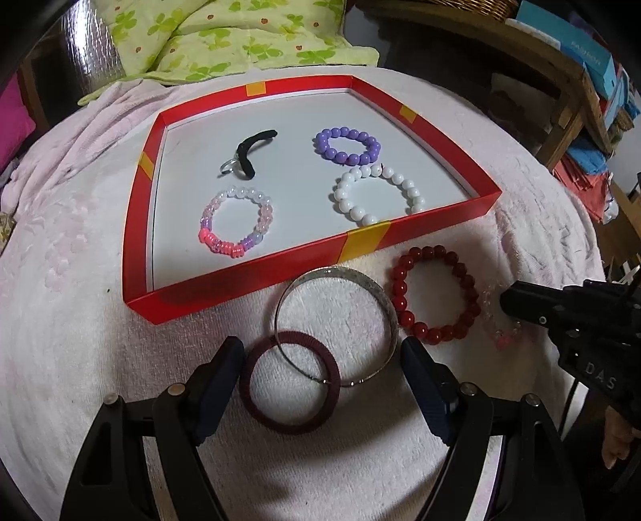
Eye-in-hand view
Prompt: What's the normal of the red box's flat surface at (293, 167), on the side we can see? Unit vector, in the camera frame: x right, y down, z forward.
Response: [0.06, -0.53, -0.84]

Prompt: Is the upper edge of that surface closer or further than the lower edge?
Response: Further.

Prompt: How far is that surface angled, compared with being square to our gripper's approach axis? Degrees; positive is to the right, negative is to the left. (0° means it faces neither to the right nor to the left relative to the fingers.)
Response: 3

